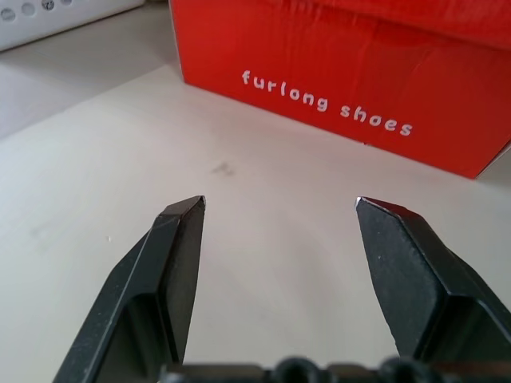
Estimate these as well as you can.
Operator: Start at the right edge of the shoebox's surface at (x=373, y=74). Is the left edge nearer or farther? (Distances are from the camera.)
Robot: farther
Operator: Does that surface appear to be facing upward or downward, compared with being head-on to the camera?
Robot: down
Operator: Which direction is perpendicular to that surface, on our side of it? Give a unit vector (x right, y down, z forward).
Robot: x=-0.41, y=0.72, z=-0.57
